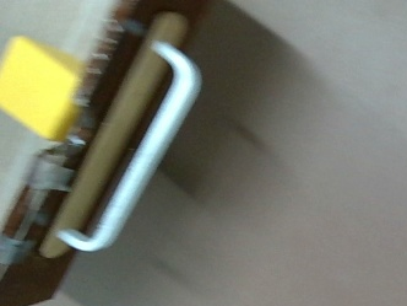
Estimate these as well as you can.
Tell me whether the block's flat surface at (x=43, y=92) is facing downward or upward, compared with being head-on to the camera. up
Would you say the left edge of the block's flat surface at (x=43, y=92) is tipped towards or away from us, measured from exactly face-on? away
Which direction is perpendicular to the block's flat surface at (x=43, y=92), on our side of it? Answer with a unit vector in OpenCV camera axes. [-0.43, -0.07, -0.90]
